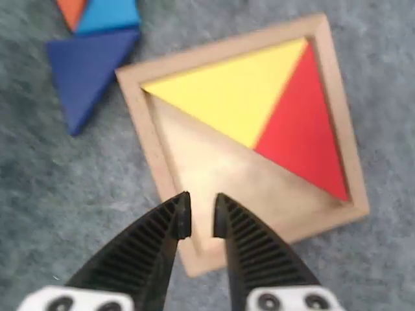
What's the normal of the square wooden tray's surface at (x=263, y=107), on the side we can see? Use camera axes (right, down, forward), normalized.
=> [0.14, 0.12, -0.98]
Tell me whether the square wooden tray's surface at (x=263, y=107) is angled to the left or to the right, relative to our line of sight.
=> to the right
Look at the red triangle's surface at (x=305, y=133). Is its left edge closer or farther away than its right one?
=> closer
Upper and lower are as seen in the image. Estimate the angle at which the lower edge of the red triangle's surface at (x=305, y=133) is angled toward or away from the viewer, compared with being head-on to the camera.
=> 3° away from the viewer
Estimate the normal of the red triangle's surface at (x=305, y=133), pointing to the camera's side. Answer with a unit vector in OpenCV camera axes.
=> [0.12, 0.12, -0.99]
